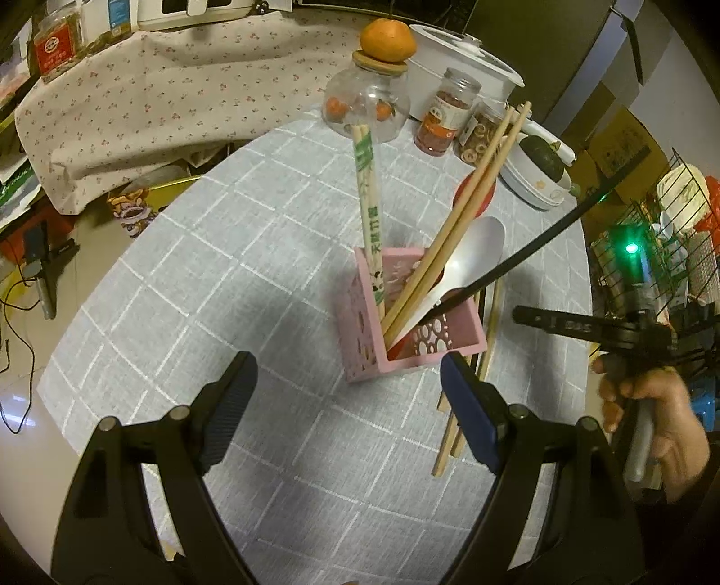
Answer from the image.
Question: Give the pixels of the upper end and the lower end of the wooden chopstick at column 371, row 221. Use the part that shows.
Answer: column 360, row 124 and column 379, row 319

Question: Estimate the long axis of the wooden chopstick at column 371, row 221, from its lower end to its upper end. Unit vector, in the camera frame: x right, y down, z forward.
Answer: (-0.10, -0.73, -0.67)

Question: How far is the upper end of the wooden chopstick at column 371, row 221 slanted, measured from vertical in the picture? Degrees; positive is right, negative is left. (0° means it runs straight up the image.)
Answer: -6

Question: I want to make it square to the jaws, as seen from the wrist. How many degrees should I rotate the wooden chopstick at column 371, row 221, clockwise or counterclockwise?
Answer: Turn it clockwise by 9 degrees.

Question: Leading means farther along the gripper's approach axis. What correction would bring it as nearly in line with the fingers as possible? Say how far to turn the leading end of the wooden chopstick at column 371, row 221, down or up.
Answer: Turn it up by 65 degrees.

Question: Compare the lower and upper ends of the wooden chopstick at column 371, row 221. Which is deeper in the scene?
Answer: Lower.

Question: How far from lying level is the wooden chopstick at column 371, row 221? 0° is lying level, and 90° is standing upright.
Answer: 60 degrees.

